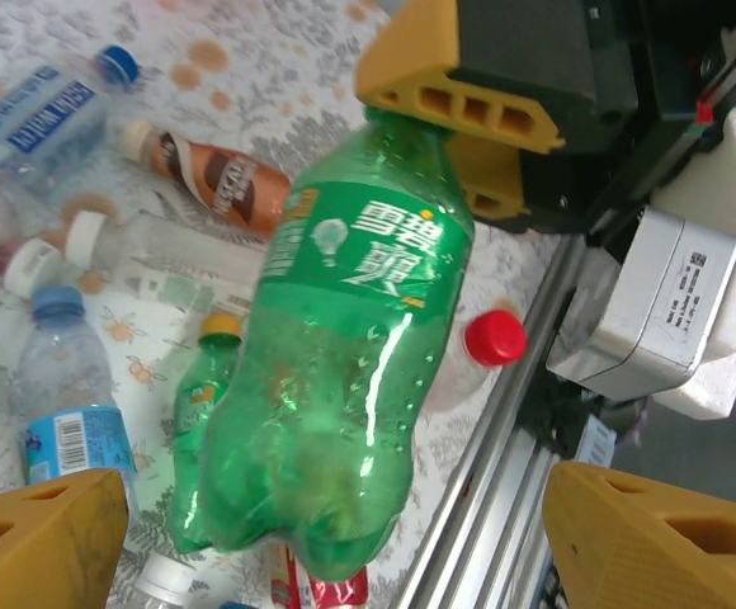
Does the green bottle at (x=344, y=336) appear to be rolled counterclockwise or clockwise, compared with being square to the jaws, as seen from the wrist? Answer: CW.
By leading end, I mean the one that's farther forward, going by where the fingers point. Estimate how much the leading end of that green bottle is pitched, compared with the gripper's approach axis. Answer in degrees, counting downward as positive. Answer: -52
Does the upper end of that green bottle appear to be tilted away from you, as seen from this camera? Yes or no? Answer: Yes.
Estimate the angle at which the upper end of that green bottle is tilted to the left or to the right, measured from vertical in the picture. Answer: 16 degrees right.
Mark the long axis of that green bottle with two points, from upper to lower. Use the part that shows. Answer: (x=406, y=116) and (x=279, y=567)
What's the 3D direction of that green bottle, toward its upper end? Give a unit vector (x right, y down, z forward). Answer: (0.26, -0.94, 0.23)
